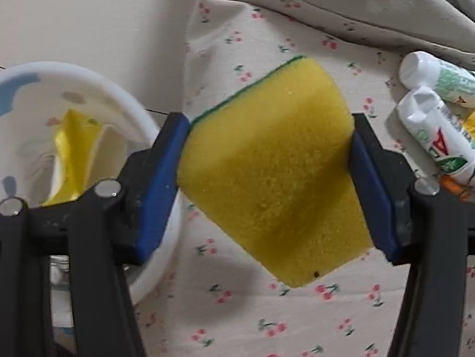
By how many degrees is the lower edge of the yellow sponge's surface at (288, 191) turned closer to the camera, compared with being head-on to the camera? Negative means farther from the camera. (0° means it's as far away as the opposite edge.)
-32

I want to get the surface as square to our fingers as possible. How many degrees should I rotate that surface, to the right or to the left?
Turn it left by 7 deg

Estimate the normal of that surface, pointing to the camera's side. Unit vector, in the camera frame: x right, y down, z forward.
(0.05, 0.49, -0.87)

